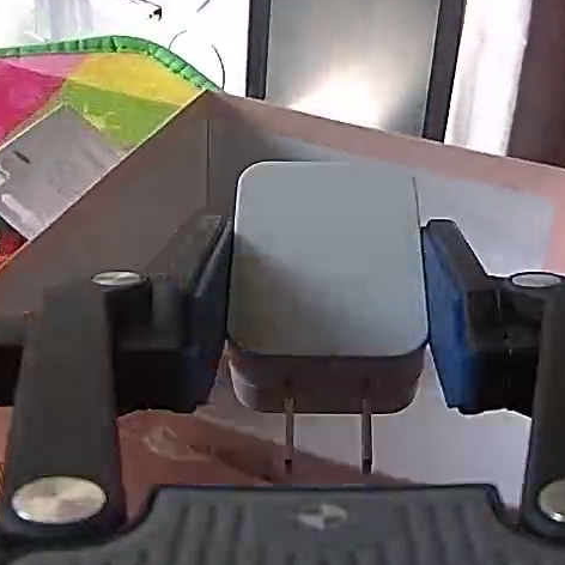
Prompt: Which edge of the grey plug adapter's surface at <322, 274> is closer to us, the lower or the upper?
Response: The lower edge

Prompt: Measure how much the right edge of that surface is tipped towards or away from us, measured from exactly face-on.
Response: Towards us by 1°

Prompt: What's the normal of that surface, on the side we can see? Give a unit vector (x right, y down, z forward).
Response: [-0.05, -0.48, -0.88]

